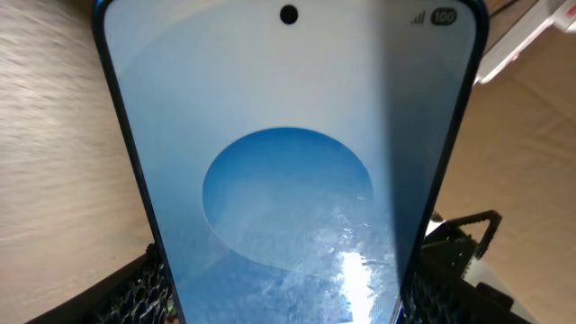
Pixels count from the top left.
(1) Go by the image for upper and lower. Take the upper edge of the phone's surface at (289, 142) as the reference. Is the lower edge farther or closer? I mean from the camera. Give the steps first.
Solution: Normal (right, down, forward): x=-0.02, y=0.43, z=-0.90
Result: Farther
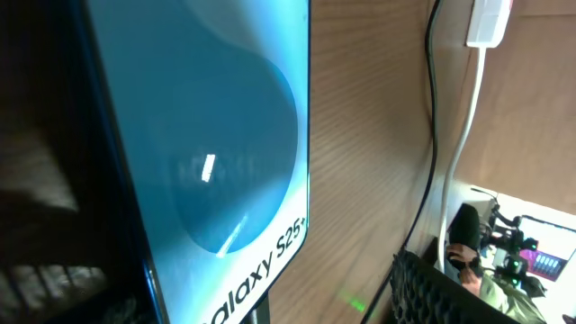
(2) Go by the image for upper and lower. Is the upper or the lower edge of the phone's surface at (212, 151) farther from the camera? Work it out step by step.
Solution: Normal (right, down, forward): x=0.78, y=0.19, z=-0.59
Result: Lower
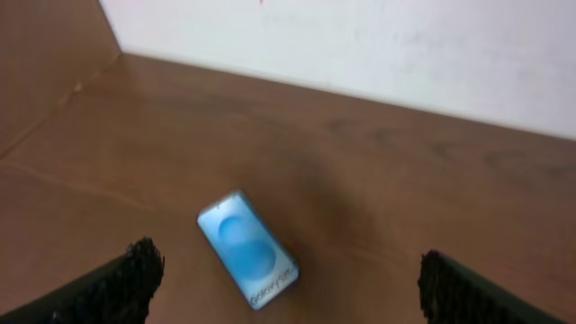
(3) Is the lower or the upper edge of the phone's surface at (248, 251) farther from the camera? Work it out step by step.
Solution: Normal (right, down, forward): x=0.03, y=-0.61, z=-0.79
Result: Upper
